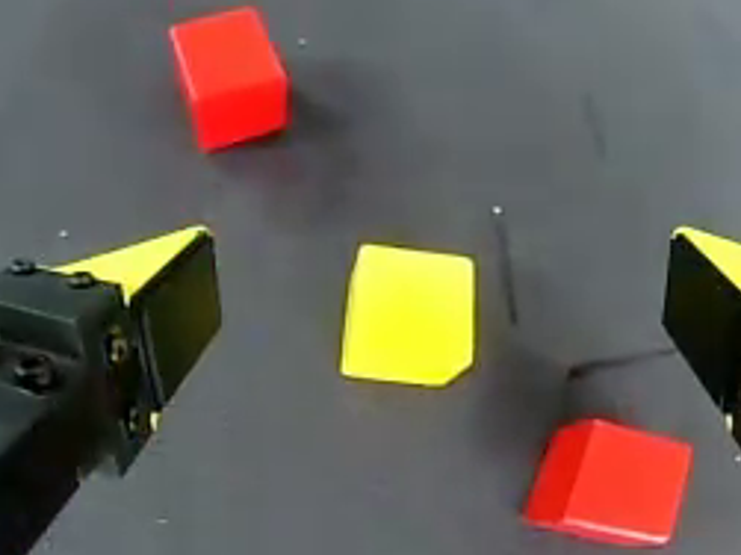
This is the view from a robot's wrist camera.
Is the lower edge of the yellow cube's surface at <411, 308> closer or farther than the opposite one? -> Closer.
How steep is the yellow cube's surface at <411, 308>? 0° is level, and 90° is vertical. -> 2 degrees.
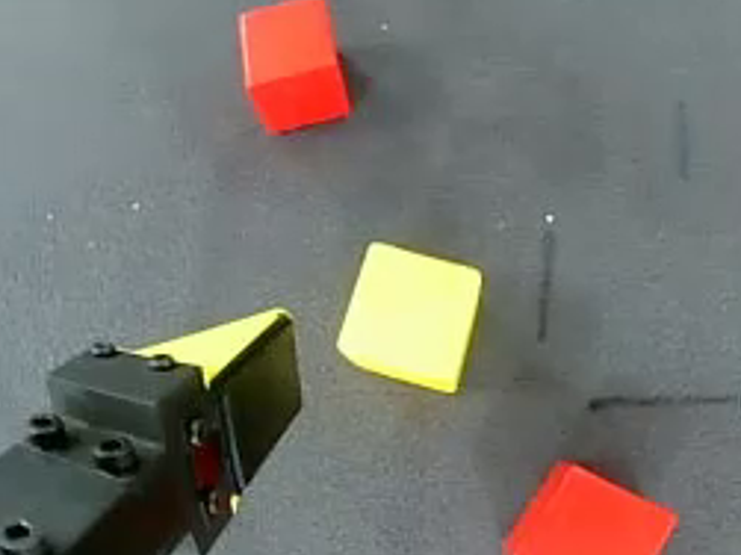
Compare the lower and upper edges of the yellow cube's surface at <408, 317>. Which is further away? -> Upper.
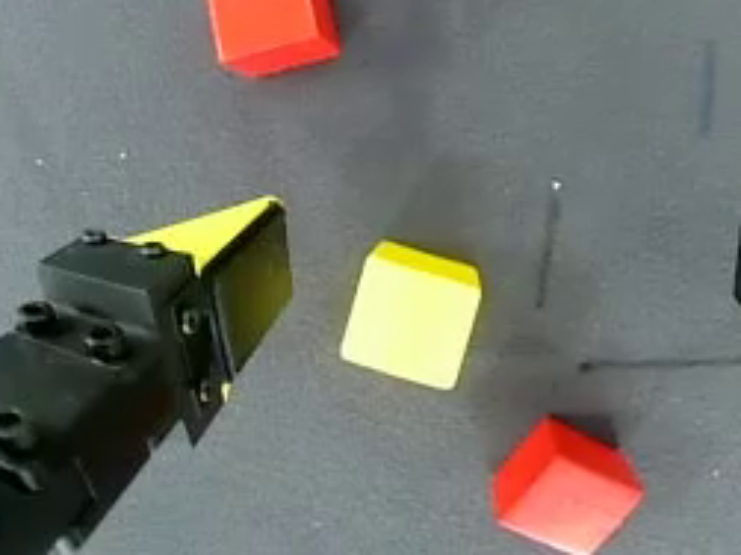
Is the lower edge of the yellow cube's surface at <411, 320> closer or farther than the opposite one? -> Farther.
